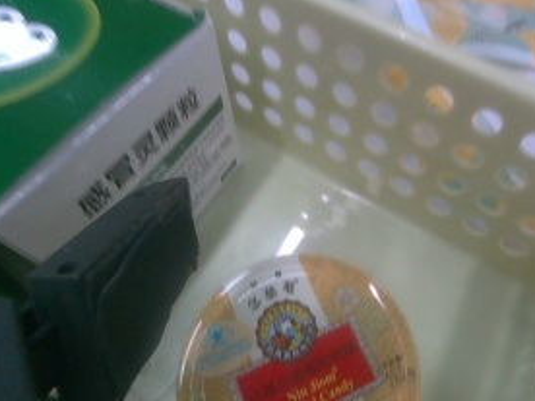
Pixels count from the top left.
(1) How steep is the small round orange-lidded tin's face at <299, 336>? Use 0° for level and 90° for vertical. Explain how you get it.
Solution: Normal (right, down, forward): [-0.05, -0.44, -0.90]
Up: [-0.06, -0.48, -0.88]
Result: 3°.
